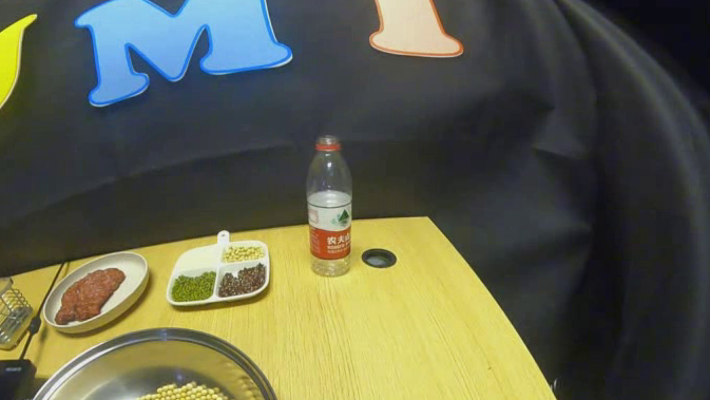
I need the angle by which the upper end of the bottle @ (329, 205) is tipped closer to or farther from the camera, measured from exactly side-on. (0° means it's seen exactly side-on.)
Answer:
Closer to the camera by 14°
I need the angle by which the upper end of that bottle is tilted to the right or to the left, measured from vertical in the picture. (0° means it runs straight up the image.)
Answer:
To the left by 2°
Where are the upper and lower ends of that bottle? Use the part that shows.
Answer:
(325, 135) and (331, 275)
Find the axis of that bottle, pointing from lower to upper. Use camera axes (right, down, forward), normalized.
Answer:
(0.00, -0.98, -0.21)
